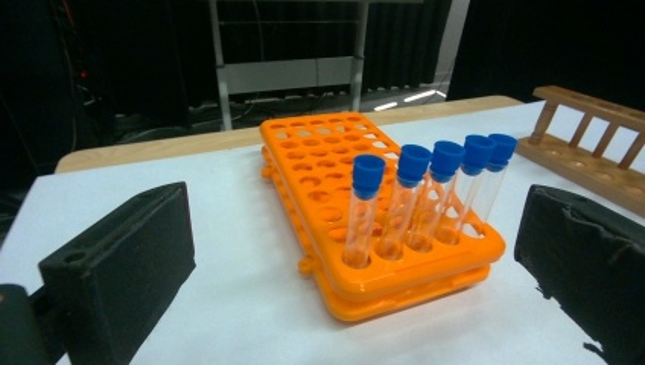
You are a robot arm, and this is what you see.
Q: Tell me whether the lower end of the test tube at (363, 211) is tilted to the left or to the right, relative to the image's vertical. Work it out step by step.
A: Ends: lower (354, 268); upper (371, 155)
Result: Left
